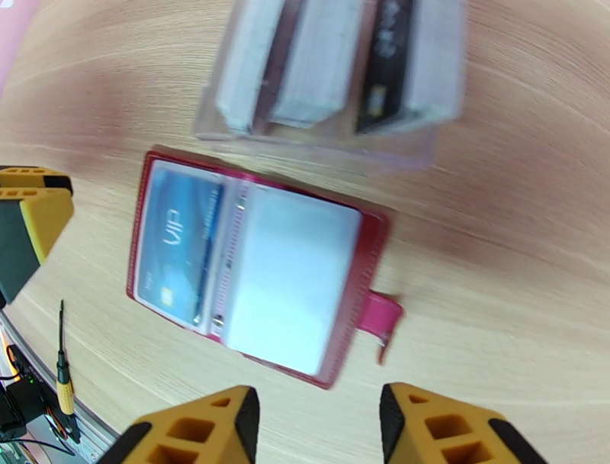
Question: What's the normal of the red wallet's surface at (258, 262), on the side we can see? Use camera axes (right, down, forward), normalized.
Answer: x=-0.21, y=0.09, z=-0.97

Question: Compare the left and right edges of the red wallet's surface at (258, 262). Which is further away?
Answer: The left edge

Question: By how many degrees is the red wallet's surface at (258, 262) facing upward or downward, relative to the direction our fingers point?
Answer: Upward by 21°

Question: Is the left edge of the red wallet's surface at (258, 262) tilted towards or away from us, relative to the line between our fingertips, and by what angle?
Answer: Away from us by 10°

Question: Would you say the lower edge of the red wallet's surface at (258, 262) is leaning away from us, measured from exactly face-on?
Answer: Yep

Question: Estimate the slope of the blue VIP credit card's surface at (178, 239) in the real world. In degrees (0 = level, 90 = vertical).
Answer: 1°

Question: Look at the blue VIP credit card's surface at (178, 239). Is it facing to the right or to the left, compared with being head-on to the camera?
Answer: To the left

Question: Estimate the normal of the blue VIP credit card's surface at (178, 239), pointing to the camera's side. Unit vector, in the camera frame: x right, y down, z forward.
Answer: x=-0.24, y=0.08, z=-0.97

